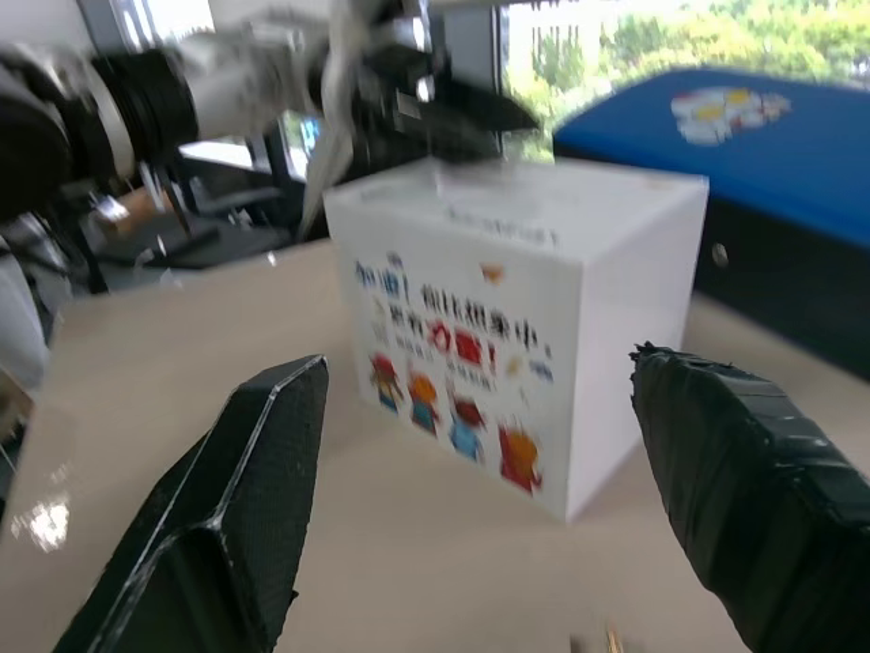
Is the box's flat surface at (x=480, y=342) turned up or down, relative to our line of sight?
Down

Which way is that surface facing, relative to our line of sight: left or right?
Left

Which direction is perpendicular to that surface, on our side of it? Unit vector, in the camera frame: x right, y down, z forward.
(-0.69, 0.37, -0.62)

